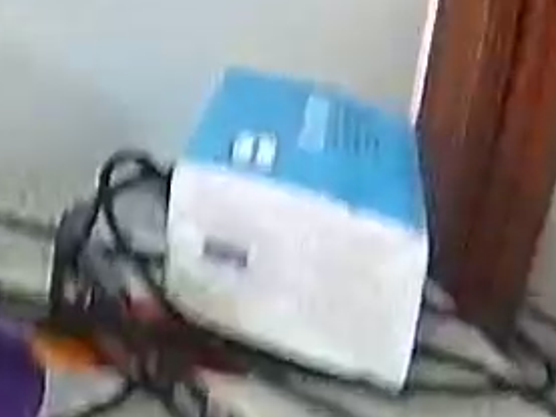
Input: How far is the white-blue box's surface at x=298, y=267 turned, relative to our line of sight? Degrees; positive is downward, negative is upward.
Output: 18
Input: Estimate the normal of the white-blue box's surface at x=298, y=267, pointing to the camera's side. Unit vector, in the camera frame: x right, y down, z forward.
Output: (-0.09, 0.26, -0.96)
